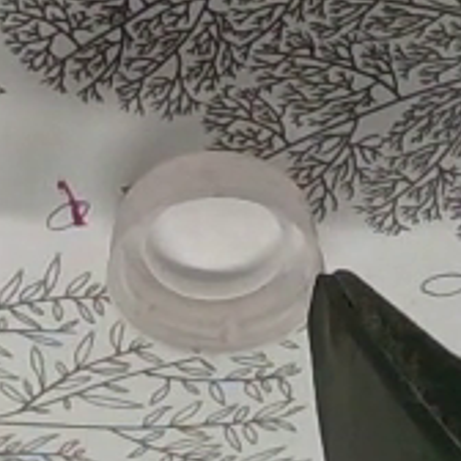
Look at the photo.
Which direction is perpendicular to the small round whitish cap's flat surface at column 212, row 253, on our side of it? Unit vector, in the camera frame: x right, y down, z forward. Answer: [0.01, 0.63, -0.77]
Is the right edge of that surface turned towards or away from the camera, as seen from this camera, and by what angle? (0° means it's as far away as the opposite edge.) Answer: 0 degrees.
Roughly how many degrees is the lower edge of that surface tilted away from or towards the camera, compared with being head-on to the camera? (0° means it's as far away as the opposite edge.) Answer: Away from the camera by 41 degrees.
